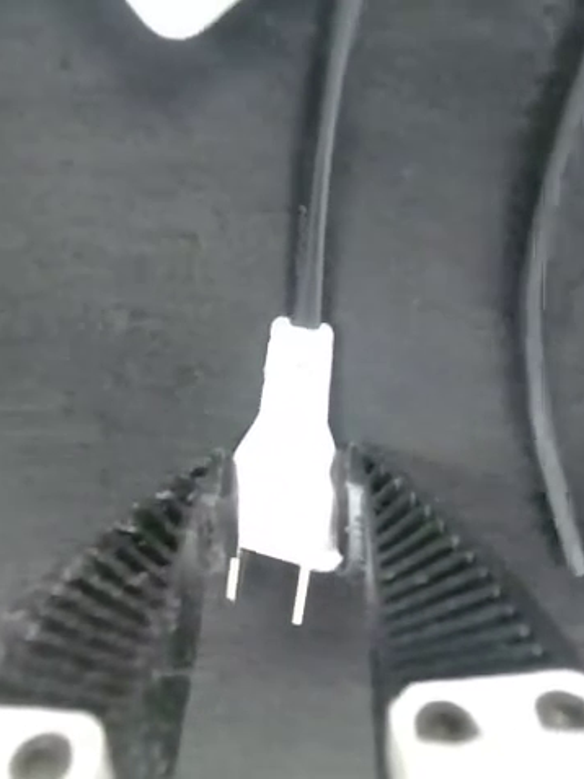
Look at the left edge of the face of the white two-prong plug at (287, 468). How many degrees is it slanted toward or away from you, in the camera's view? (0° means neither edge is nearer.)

5 degrees away

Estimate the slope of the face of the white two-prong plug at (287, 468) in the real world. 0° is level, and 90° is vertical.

5 degrees

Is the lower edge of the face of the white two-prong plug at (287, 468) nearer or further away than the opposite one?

further away

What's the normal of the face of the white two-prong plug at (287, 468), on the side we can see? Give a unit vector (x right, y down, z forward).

[-0.08, 0.41, -0.91]

